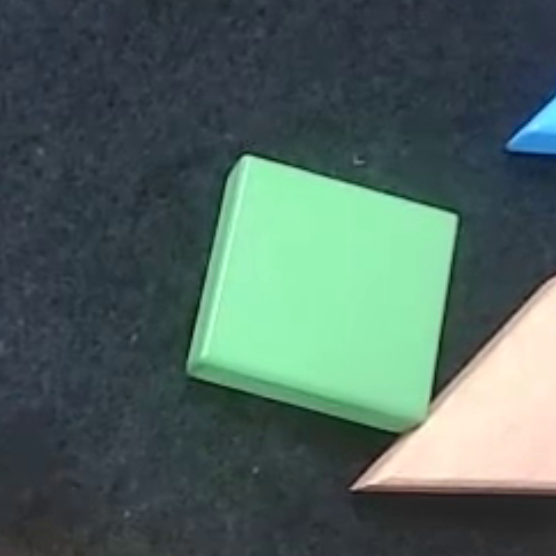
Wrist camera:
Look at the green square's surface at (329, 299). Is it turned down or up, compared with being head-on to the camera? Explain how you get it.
Normal (right, down, forward): [0.33, -0.32, -0.89]
Result: Up.
